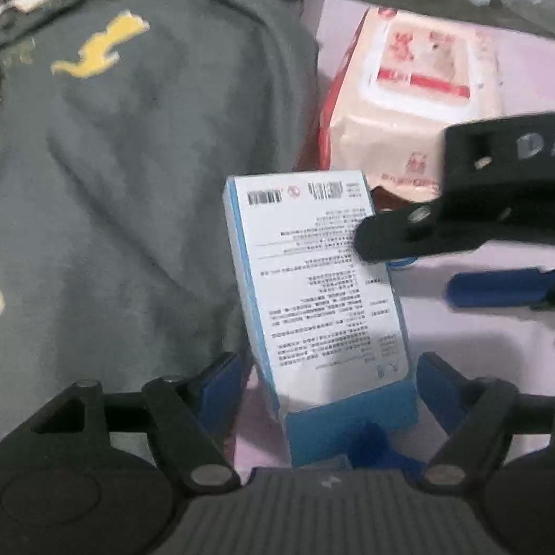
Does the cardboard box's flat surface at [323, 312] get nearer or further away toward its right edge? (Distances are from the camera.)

Further away.

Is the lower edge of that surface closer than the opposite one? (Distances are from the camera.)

Yes.

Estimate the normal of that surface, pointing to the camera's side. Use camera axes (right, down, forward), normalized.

(0.20, -0.23, -0.95)

